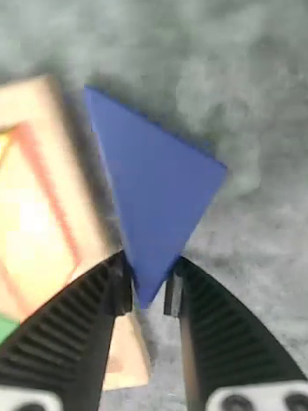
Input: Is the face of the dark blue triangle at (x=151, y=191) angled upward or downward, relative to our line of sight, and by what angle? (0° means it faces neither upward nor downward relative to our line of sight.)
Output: Down by 14 degrees
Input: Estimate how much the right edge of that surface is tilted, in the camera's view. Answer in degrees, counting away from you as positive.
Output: -9
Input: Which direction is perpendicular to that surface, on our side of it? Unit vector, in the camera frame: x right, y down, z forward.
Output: [-0.15, 0.26, -0.95]
